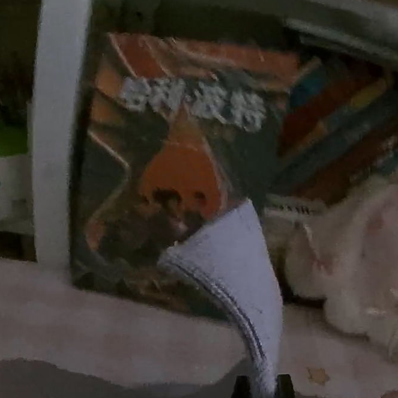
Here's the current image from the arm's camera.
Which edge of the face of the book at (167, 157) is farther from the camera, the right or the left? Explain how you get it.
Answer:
Normal (right, down, forward): x=-0.23, y=0.12, z=-0.97
Result: left
